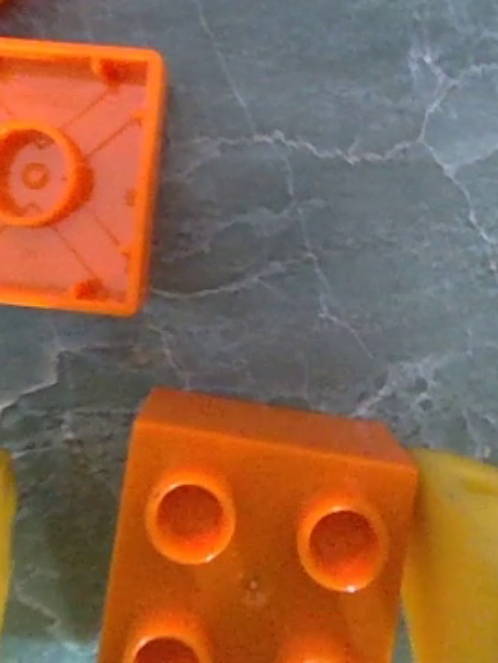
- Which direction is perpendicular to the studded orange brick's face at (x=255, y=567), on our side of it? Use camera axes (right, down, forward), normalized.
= (0.00, 0.08, -1.00)
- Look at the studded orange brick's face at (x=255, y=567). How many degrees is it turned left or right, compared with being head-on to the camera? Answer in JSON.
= {"direction": "none", "degrees": 0}
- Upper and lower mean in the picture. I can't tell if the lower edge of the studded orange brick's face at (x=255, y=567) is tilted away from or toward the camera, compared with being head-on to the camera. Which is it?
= Away
